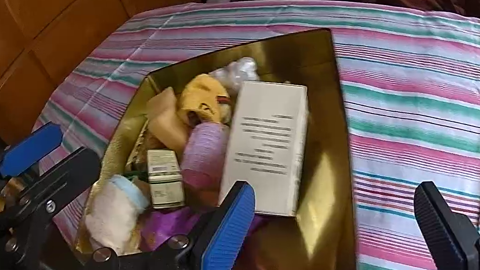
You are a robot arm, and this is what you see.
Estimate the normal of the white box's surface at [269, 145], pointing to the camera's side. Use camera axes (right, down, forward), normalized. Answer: x=-0.25, y=-0.30, z=-0.92
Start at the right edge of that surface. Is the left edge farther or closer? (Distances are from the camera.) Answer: Farther
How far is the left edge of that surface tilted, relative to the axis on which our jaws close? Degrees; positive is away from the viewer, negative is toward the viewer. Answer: -3
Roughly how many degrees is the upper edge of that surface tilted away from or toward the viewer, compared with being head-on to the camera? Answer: 16° away from the viewer
